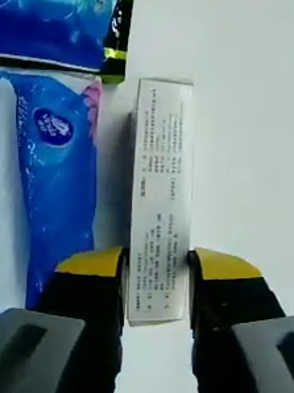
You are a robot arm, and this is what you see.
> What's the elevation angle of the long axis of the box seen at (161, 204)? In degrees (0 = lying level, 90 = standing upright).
1 degree
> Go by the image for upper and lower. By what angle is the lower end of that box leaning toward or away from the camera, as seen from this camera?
away by 4 degrees
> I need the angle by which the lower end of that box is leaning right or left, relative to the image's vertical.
left by 3 degrees
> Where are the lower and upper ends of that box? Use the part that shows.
(155, 326) and (167, 80)
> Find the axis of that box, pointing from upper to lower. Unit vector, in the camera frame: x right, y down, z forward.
x=-0.05, y=1.00, z=0.03
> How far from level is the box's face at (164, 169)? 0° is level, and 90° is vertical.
4 degrees
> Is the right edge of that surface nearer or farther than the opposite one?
farther
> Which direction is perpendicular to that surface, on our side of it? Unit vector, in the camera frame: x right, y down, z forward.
x=0.25, y=0.08, z=-0.97
